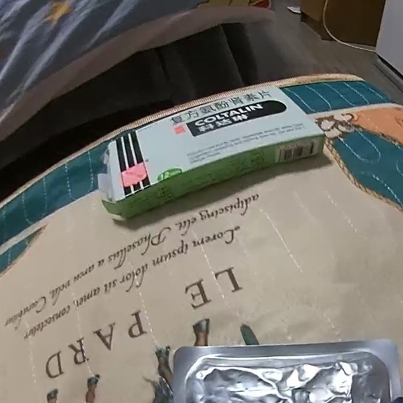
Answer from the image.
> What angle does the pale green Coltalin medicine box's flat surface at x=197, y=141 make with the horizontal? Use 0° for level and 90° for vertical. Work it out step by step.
Normal (right, down, forward): (-0.20, -0.66, -0.72)
Up: (-0.20, -0.69, -0.70)
Result: 2 degrees
